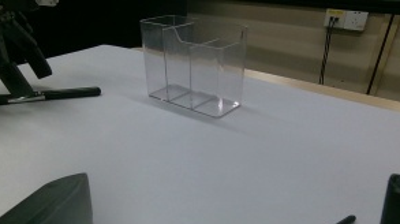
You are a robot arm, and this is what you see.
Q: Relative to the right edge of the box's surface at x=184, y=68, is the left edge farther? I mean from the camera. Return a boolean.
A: True
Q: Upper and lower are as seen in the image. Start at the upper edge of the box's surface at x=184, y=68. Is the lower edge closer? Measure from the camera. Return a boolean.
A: False
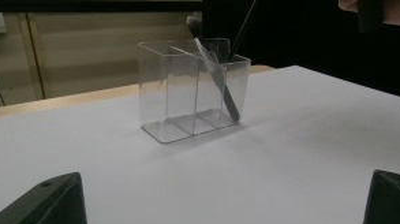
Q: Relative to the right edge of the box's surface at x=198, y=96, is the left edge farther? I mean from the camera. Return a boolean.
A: False
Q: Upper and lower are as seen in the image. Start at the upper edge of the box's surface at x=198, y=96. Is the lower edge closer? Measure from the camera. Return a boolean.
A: False
